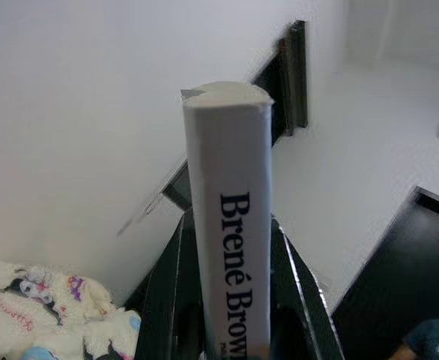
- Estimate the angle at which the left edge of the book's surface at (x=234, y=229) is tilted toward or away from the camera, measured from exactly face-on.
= 6 degrees toward the camera
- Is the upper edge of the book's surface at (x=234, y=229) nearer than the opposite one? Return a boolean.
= True
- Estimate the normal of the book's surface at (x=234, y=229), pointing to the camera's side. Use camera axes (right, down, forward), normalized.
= [0.05, 0.17, -0.98]
